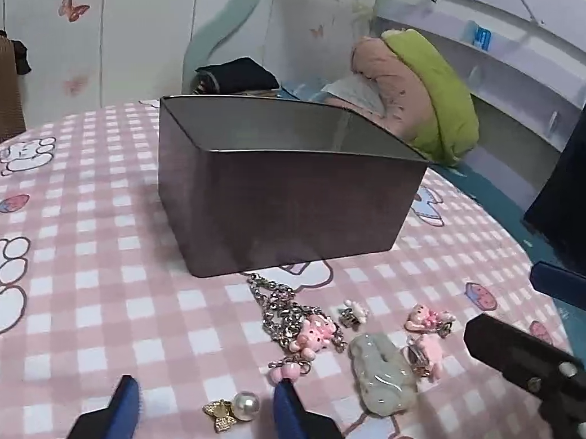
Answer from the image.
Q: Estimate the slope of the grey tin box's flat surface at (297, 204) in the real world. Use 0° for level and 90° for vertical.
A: 90°
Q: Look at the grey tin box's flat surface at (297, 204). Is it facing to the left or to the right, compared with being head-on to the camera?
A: Right
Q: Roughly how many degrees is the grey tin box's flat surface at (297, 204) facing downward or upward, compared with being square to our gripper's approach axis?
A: 33° down
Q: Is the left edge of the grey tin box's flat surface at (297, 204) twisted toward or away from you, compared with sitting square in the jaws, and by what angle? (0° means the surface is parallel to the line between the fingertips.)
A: 17° toward
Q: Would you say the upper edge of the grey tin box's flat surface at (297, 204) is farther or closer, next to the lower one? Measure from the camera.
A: Closer
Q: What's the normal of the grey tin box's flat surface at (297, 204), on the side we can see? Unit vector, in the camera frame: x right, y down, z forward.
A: (0.46, 0.56, -0.69)
